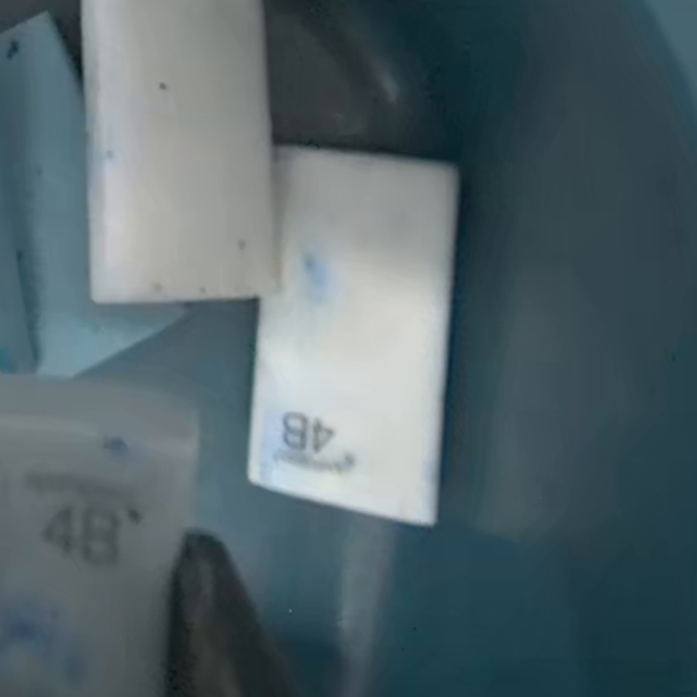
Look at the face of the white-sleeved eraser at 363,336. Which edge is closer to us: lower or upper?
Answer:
upper
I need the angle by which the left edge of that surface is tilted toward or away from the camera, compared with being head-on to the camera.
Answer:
away by 1°
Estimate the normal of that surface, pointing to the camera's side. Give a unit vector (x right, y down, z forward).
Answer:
x=-0.04, y=0.27, z=-0.96
